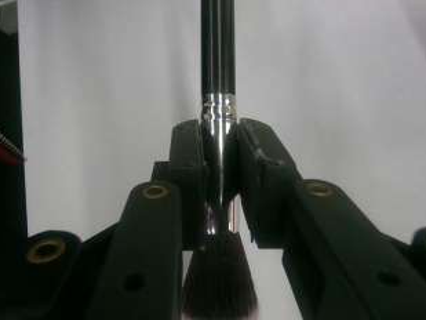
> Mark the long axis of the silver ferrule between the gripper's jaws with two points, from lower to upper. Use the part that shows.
(x=222, y=233) and (x=219, y=94)
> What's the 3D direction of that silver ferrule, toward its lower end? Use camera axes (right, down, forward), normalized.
x=0.02, y=1.00, z=0.07
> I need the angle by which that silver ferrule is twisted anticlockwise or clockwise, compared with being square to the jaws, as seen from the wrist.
anticlockwise by 2°
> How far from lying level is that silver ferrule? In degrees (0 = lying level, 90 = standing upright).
20°
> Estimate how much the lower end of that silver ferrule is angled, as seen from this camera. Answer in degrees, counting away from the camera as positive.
5
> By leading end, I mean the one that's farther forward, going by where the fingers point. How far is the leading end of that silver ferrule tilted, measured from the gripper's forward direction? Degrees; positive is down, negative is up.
-75
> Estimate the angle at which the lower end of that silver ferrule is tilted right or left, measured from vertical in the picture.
right by 1°
